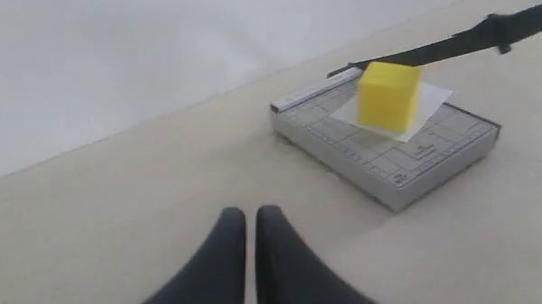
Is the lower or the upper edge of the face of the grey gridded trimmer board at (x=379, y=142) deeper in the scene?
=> the upper edge
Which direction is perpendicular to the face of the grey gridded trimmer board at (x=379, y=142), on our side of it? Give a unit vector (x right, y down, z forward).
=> x=-0.07, y=-0.79, z=-0.60
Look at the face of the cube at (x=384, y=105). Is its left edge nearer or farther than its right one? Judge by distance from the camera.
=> farther
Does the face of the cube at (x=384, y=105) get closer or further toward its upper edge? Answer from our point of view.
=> closer
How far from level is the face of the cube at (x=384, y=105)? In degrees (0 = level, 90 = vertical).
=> 86 degrees
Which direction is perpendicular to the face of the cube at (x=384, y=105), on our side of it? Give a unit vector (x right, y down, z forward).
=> x=-0.54, y=0.47, z=-0.69
